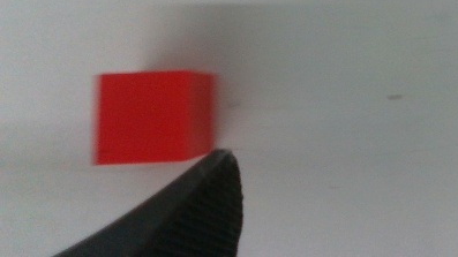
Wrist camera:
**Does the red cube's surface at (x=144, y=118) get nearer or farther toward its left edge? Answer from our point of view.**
Farther

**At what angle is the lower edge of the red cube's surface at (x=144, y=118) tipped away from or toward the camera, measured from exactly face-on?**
Toward by 5 degrees

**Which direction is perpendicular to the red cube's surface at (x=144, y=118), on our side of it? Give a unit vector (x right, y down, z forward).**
[-0.13, -0.06, -0.99]

